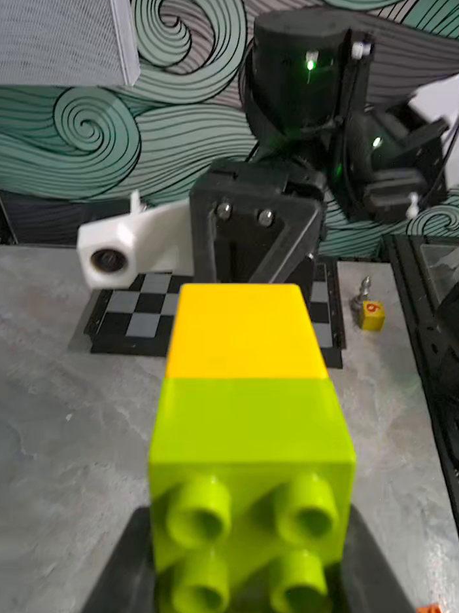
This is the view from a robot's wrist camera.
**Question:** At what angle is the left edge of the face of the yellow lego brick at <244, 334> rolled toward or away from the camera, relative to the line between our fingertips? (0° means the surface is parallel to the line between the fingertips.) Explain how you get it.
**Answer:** Normal (right, down, forward): (-0.02, -0.89, -0.46)
Line between the fingertips: (1.00, 0.00, -0.03)
Result: 0°

